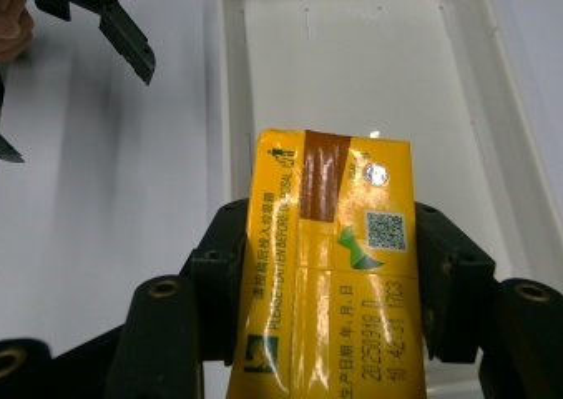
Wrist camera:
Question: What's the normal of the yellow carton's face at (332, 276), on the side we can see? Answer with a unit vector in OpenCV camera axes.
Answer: x=-0.01, y=-0.37, z=-0.93

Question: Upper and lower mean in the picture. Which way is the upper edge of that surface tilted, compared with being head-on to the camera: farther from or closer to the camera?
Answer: Farther

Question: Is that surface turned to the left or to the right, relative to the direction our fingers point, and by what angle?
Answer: 0 deg

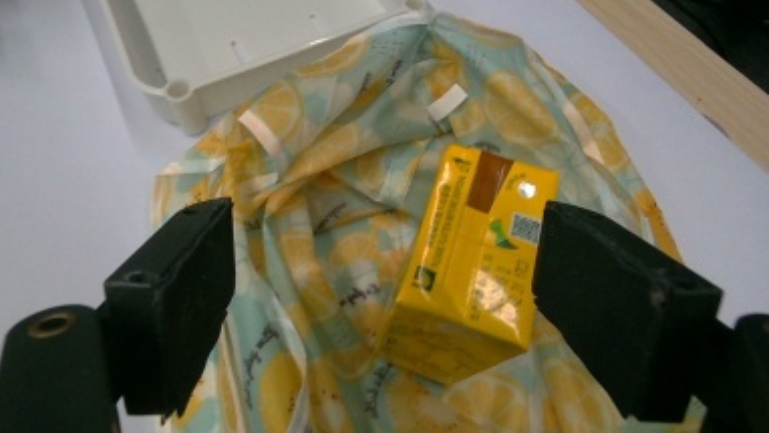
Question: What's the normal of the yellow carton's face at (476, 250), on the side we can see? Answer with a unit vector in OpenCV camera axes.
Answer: x=0.10, y=-0.44, z=-0.89

